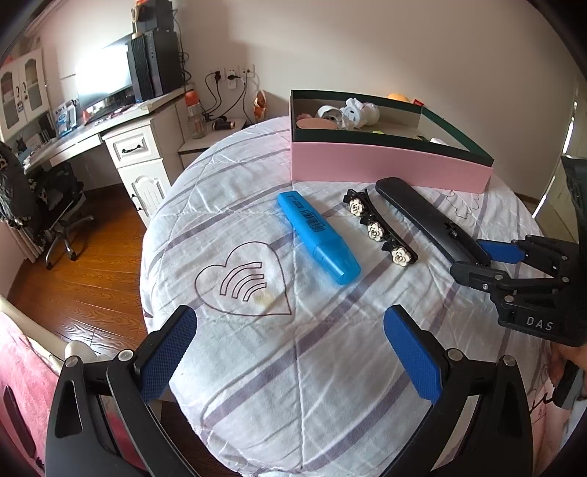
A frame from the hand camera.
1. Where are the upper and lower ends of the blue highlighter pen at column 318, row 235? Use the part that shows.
column 282, row 191 and column 352, row 280
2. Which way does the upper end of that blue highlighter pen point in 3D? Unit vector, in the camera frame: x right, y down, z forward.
[-0.43, -0.65, 0.63]
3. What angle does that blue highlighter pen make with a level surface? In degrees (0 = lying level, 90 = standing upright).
1°
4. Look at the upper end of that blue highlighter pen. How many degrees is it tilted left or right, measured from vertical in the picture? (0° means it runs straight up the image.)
38° left
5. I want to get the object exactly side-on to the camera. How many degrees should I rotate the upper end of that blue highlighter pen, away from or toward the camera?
turn it 39° toward the camera
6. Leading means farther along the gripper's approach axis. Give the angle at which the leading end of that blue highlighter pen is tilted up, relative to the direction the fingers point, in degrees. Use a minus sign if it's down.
30
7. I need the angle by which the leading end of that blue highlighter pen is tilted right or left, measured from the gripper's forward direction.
28° left
